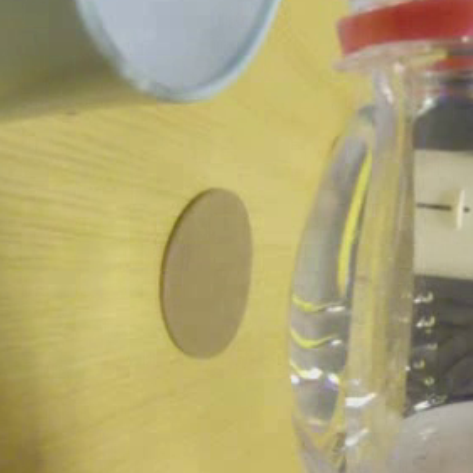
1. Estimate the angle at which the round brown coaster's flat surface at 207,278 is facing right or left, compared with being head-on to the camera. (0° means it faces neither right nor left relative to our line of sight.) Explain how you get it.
Normal (right, down, forward): [0.85, 0.04, -0.53]
Result: Right by 56°.
